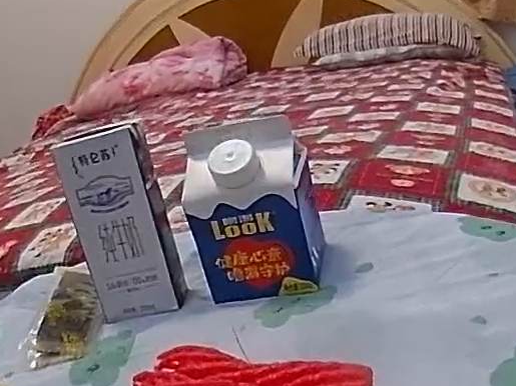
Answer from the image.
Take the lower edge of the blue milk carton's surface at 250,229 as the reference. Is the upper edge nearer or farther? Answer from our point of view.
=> Nearer
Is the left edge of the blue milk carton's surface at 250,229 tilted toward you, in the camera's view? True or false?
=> False
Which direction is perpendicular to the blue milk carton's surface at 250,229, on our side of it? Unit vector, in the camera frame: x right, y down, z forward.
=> (-0.15, 0.35, -0.92)
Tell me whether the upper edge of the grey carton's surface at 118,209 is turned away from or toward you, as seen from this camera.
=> Toward me
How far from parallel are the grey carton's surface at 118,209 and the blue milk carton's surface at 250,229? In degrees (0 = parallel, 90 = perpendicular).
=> 8 degrees
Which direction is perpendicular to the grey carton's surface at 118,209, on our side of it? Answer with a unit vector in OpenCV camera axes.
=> (-0.06, 0.25, -0.97)
